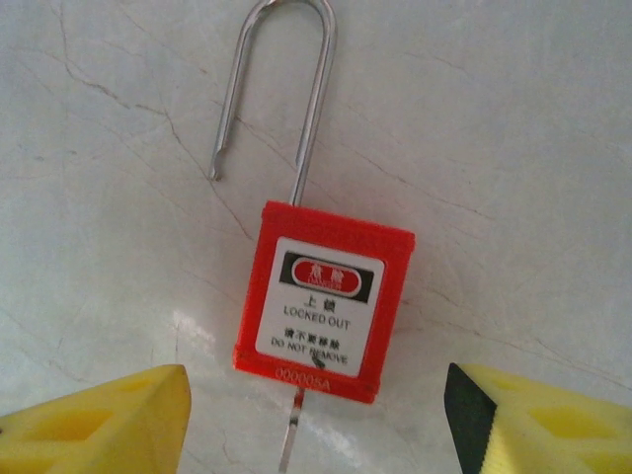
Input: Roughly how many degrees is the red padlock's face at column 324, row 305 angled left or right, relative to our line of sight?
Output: 4 deg left.
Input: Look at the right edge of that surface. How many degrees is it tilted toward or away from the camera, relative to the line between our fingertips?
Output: 5 deg toward the camera.
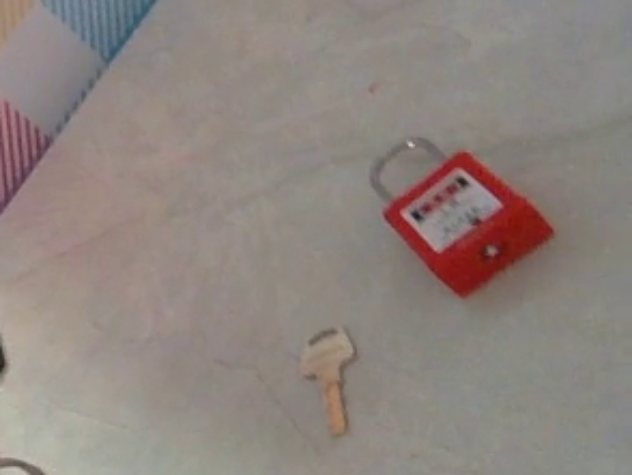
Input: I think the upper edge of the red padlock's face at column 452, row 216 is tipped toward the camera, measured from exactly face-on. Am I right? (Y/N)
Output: N
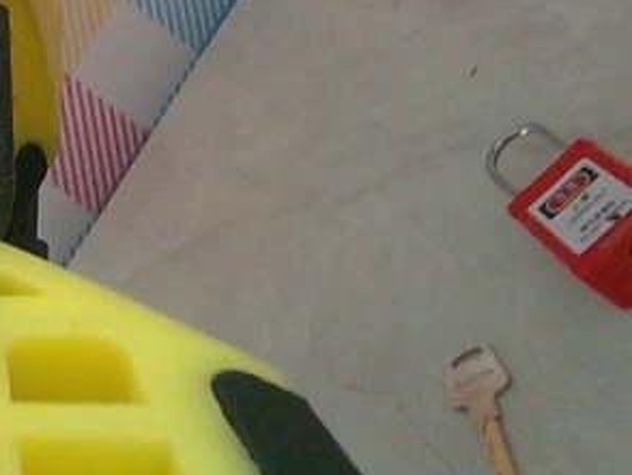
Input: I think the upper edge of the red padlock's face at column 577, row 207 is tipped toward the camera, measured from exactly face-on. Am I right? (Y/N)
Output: N
